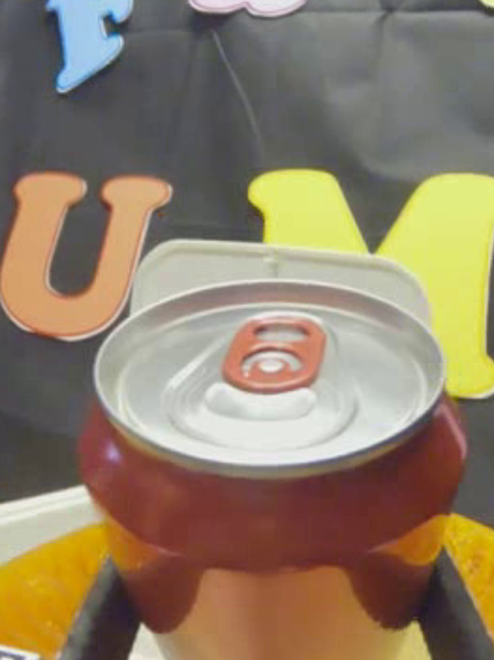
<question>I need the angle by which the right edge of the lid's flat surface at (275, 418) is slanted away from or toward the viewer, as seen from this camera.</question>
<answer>0°</answer>
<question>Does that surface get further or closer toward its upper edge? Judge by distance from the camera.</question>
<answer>further</answer>
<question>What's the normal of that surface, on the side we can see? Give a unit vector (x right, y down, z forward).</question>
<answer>(-0.03, -0.76, -0.65)</answer>
